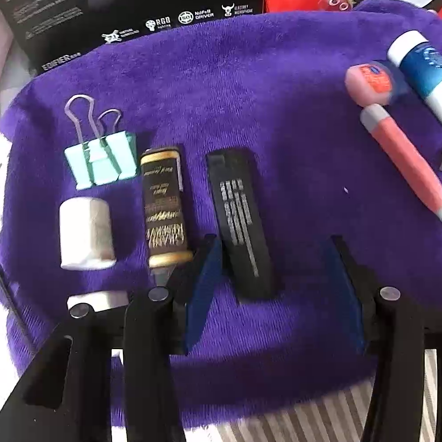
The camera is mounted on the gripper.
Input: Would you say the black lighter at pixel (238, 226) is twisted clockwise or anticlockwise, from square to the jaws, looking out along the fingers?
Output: Anticlockwise.
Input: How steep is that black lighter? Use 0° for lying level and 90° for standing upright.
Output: 2°.
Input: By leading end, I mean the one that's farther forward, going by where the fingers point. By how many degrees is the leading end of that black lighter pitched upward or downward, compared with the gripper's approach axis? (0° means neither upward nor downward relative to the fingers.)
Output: Up by 54°.
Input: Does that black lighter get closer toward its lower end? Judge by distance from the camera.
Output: Yep.
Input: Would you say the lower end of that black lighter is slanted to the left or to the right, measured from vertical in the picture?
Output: Right.
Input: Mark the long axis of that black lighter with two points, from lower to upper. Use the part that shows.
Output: (257, 302) and (222, 149)
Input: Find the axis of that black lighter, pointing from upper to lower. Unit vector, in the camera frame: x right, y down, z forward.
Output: (0.19, 0.96, -0.21)
